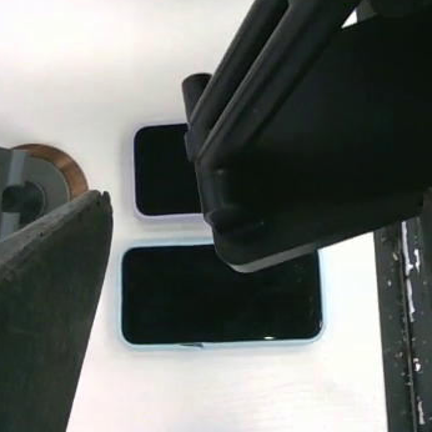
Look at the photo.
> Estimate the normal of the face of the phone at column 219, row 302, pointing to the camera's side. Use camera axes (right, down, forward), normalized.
(-0.15, -0.06, -0.99)
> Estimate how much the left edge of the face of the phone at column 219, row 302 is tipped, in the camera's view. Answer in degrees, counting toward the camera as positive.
-8
